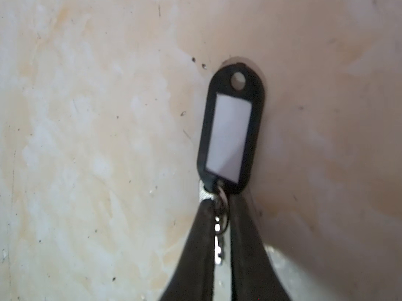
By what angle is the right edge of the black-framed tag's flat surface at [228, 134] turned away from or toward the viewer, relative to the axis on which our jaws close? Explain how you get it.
Normal (right, down, forward): (-0.52, 0.27, -0.81)
Line between the fingertips: (1.00, 0.01, -0.07)
Result: 28 degrees toward.
